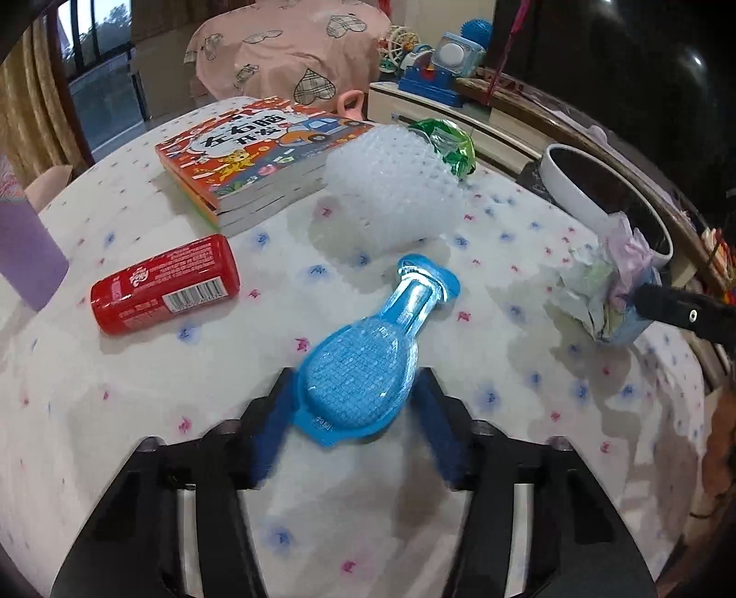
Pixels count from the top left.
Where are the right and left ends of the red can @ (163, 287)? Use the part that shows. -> (234, 259) and (95, 319)
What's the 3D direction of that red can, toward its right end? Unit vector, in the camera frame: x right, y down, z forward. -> (0.90, -0.33, 0.28)
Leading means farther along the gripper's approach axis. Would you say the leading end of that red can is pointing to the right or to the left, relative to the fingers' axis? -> Right.
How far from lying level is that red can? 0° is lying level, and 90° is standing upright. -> 1 degree.
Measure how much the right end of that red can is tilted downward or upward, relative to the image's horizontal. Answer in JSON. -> {"direction": "up", "degrees": 24}
